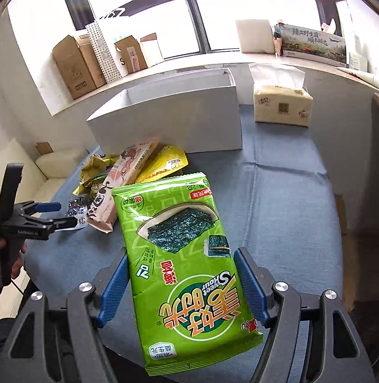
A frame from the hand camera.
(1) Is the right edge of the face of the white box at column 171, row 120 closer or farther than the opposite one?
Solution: closer
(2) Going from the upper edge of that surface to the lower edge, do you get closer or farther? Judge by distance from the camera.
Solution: farther
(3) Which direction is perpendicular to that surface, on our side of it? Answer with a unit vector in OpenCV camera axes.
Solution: x=-0.12, y=0.74, z=-0.66
